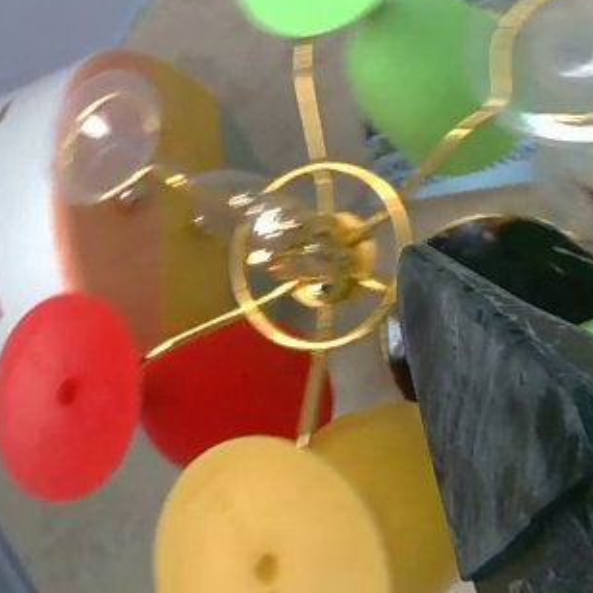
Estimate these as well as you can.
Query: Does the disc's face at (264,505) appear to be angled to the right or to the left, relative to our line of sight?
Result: Left.
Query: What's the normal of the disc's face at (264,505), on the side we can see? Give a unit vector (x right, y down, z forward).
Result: x=-0.32, y=0.02, z=-0.95
